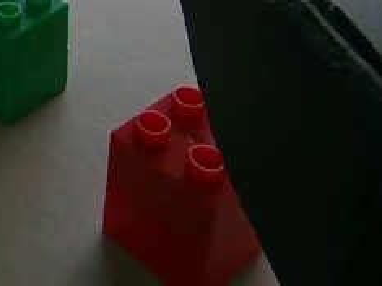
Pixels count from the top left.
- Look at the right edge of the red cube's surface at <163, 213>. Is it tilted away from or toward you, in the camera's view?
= Toward
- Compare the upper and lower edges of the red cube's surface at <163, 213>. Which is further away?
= Lower
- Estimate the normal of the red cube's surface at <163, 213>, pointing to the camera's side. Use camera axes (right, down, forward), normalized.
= x=-0.55, y=0.50, z=-0.67
